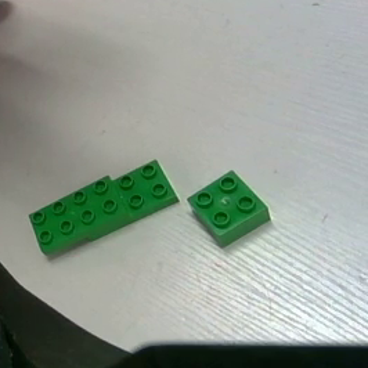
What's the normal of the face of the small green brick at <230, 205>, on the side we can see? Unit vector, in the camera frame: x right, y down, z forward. [-0.19, -0.37, -0.91]
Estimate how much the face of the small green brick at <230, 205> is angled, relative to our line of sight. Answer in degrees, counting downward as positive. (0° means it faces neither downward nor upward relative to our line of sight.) -20
